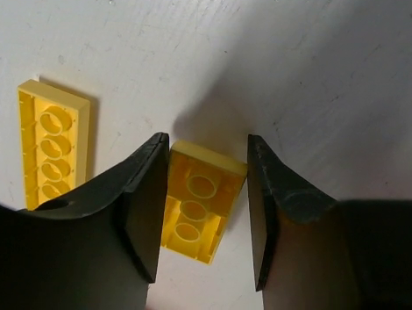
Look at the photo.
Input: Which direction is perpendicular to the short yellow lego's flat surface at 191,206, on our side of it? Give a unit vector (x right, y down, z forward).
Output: x=-0.21, y=0.47, z=-0.86
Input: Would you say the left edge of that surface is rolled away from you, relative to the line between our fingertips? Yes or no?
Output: Yes
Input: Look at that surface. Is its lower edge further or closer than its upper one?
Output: Further
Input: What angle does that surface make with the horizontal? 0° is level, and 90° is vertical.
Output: 10 degrees
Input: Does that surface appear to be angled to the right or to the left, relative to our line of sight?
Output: To the left
